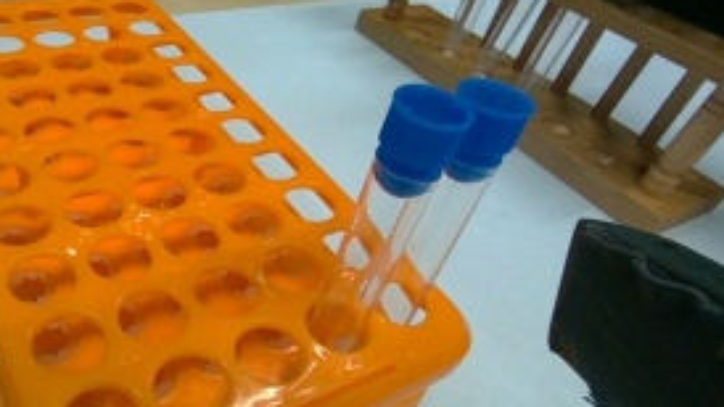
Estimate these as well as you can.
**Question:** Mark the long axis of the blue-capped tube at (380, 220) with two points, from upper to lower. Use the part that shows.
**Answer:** (441, 89) and (322, 345)

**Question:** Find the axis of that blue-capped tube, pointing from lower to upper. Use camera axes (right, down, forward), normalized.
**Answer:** [0.29, -0.72, -0.62]

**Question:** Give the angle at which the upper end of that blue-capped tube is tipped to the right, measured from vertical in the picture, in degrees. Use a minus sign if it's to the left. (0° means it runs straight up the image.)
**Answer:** 25

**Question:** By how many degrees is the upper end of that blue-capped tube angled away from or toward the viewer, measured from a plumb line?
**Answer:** 2 deg toward.

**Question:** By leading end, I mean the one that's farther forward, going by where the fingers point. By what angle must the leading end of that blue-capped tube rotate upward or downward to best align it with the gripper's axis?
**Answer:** Turn it 63 deg up.

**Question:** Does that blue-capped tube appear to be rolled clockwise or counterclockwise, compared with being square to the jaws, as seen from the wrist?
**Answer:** CW.

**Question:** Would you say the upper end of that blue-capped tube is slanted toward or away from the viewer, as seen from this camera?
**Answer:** Toward.

